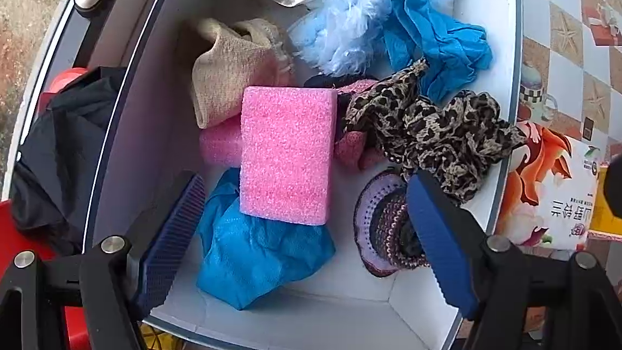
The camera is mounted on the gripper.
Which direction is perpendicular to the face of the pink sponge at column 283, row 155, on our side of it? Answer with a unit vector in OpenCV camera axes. x=-0.17, y=0.25, z=-0.95
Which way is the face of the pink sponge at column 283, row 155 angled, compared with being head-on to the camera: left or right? left
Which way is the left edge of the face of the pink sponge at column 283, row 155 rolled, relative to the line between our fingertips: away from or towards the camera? away
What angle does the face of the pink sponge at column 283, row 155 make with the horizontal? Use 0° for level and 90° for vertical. 19 deg
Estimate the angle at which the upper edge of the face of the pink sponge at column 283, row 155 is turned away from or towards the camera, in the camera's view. towards by 11 deg
